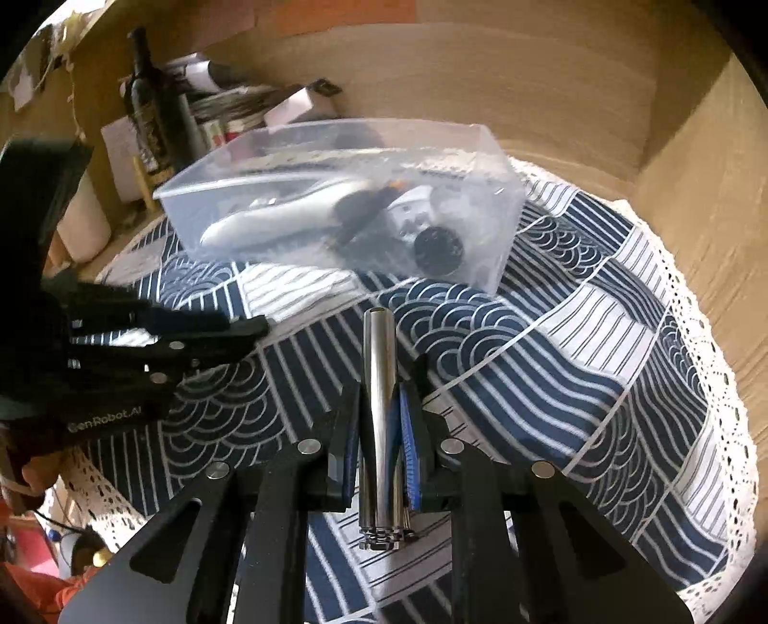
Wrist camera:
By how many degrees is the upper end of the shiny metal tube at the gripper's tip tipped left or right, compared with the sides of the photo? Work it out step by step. Ends: upper <380, 307>; lower <382, 549>
Result: left by 1 degree
